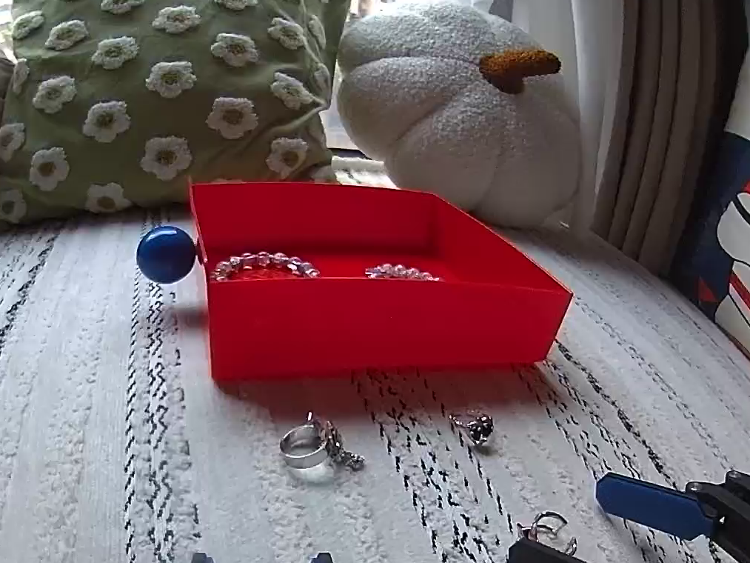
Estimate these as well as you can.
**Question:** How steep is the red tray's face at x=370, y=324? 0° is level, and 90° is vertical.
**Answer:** 88°.

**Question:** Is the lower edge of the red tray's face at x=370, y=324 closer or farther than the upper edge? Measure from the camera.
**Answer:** Farther.

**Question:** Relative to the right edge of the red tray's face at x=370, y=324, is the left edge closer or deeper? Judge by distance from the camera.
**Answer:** Closer.

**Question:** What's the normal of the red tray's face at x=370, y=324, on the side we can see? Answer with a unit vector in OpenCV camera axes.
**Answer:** (0.36, 0.48, -0.80)

